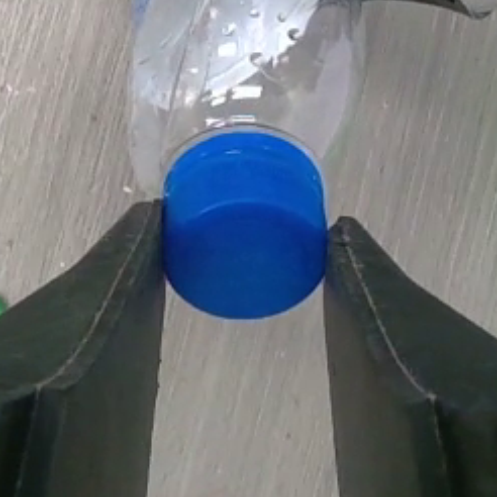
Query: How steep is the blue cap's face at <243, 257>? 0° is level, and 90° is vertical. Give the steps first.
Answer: Normal (right, down, forward): x=0.01, y=0.57, z=-0.82
Up: x=0.22, y=0.18, z=-0.96
Result: 27°
